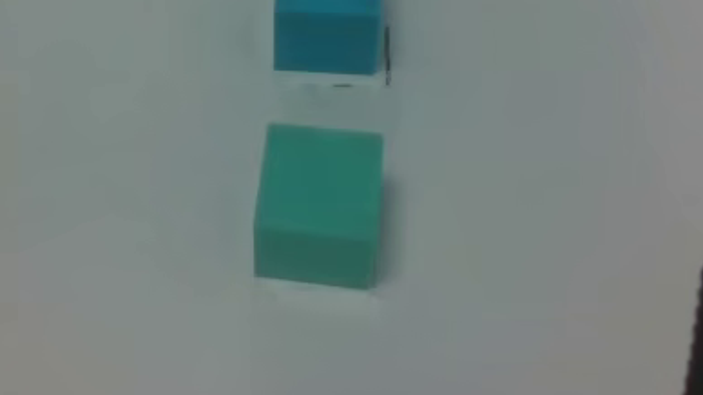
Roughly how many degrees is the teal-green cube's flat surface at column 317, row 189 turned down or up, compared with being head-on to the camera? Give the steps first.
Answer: Normal (right, down, forward): (0.10, -0.43, -0.90)
Result: 26 degrees up
